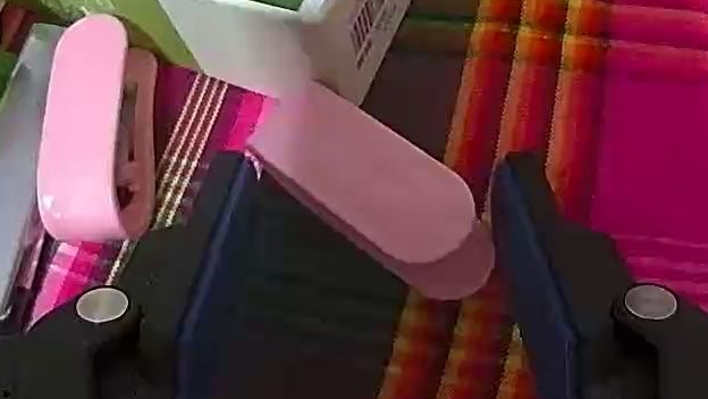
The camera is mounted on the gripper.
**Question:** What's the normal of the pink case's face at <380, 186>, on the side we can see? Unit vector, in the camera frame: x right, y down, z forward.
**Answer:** x=-0.19, y=-0.35, z=-0.92

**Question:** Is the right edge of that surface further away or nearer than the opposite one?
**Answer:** Nearer.

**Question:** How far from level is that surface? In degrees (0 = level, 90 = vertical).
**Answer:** 3°.

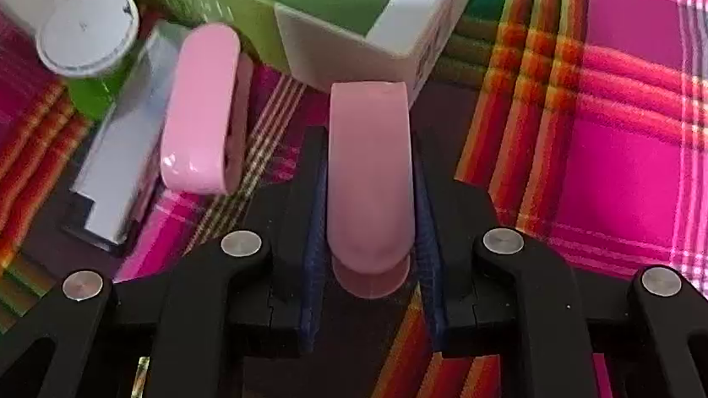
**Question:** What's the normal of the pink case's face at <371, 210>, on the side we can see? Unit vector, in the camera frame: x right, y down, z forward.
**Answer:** x=-0.10, y=-0.21, z=-0.97

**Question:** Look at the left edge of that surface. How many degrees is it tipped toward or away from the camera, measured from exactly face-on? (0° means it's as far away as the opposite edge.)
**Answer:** 4° away from the camera.

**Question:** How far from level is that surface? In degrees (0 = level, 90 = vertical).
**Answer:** 8°.

